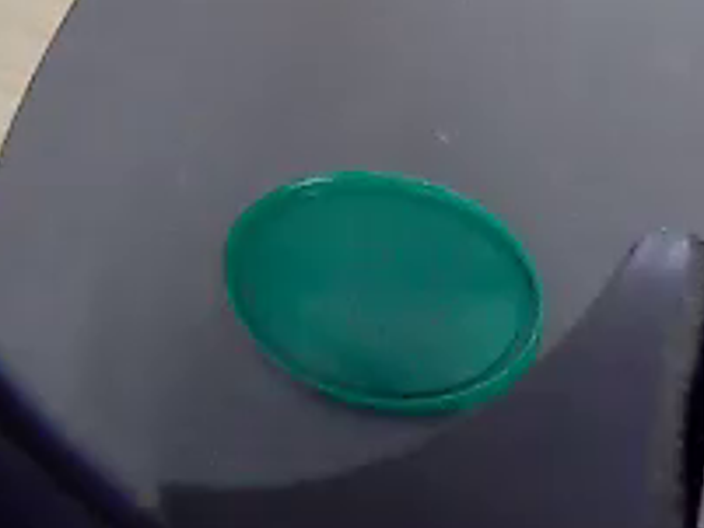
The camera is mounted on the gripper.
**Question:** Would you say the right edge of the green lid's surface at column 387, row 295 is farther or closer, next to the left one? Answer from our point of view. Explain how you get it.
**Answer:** Normal (right, down, forward): x=-0.20, y=-0.60, z=-0.77
Result: Closer.

